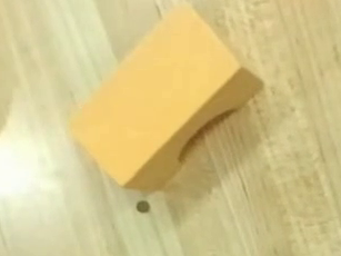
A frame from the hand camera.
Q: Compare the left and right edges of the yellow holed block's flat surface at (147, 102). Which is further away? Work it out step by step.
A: Normal (right, down, forward): (-0.38, -0.10, -0.92)
Result: Left.
